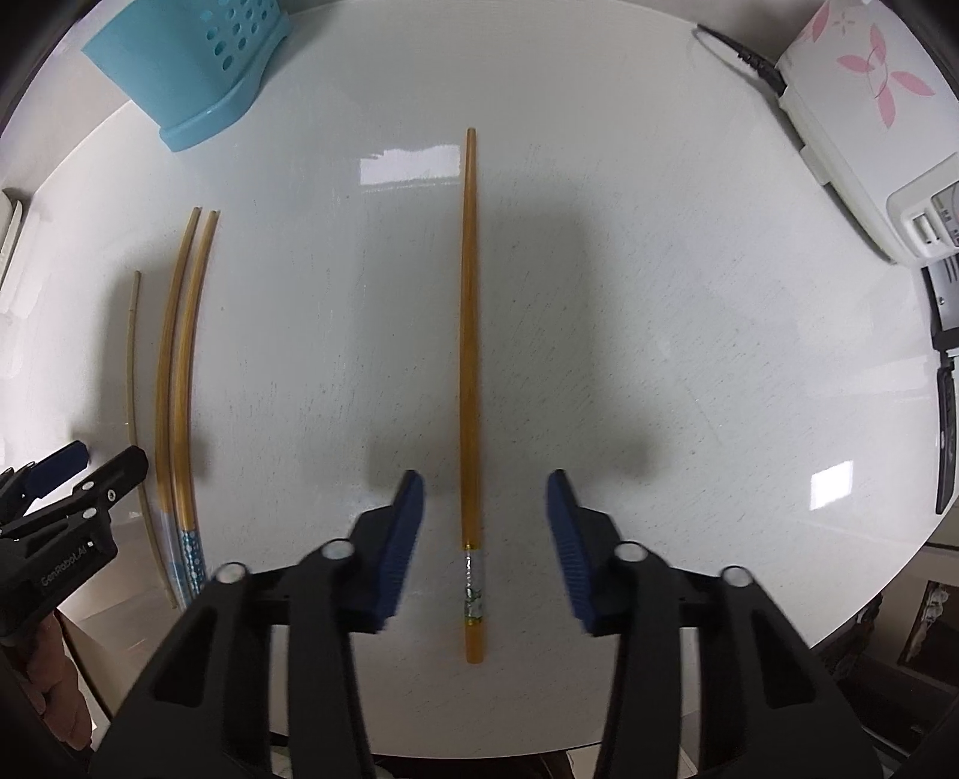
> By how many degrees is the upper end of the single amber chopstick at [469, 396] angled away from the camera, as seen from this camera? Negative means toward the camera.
9
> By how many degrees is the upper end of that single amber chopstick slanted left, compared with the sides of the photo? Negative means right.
1
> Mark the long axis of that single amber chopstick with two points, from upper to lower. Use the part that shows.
[471, 128] and [476, 663]
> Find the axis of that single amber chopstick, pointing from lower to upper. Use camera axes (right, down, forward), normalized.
(-0.01, -0.99, 0.10)
